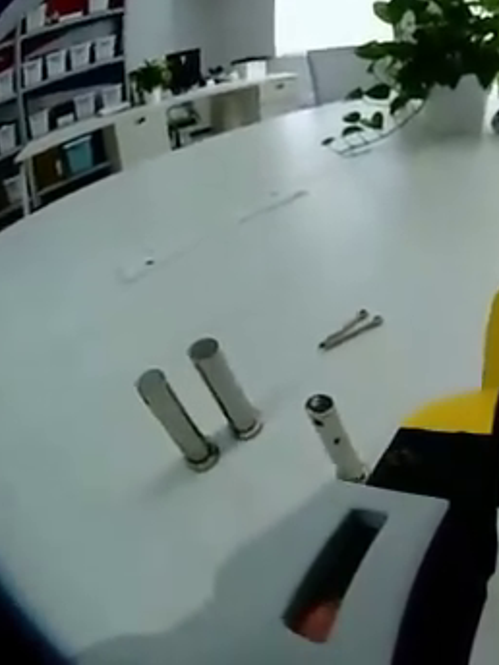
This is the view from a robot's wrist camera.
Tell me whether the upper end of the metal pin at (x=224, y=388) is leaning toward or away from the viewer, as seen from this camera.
toward

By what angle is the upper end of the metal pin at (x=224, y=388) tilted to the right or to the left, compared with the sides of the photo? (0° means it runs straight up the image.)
left by 31 degrees

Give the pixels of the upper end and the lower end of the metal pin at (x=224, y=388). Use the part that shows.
(x=198, y=340) and (x=254, y=435)

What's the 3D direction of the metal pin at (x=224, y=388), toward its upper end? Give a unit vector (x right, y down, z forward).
(-0.34, -0.77, -0.54)

